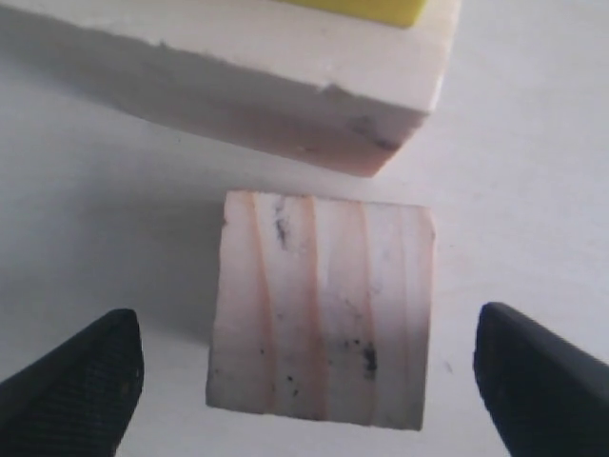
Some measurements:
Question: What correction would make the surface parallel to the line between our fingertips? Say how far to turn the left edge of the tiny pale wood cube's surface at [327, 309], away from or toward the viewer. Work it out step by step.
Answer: Normal (right, down, forward): (-0.02, -0.03, -1.00)
Line between the fingertips: (1.00, 0.02, 0.02)
Result: Turn it 2° toward the viewer

